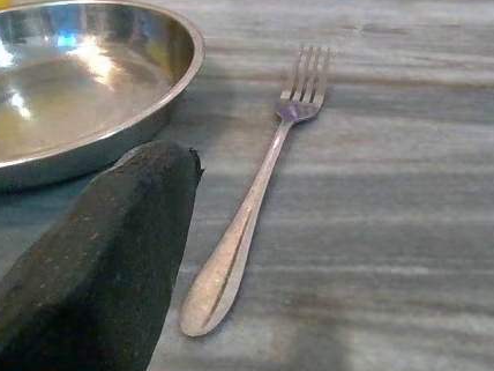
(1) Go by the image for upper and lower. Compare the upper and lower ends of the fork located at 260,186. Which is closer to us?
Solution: Lower
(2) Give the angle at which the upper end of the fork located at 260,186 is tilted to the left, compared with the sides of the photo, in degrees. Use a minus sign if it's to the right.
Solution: -24
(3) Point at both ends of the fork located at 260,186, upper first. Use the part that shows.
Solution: 323,47 and 192,338
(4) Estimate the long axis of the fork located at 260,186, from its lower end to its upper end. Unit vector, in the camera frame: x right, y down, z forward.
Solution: [0.32, -0.68, 0.66]
